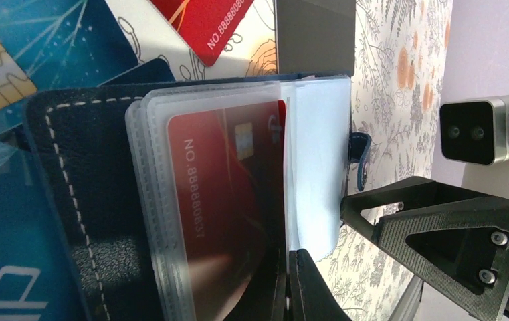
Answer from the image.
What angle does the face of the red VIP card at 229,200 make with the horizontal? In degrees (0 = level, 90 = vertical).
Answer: 2 degrees
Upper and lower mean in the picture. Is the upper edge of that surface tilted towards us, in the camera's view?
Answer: yes
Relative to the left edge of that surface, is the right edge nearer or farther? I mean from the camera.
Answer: farther
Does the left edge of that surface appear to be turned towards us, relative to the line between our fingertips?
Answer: yes
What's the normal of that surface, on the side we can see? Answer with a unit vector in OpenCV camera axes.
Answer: [0.77, 0.15, -0.62]
